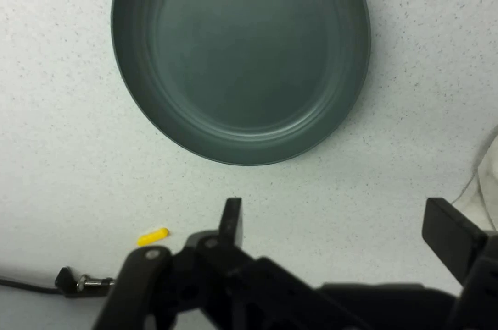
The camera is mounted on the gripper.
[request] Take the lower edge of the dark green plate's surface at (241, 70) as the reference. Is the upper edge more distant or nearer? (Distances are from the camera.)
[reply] nearer
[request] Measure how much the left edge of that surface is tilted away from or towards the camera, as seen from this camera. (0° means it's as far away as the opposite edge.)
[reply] 10° away
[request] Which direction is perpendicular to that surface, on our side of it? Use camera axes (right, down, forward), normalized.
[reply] [-0.15, 0.52, -0.84]
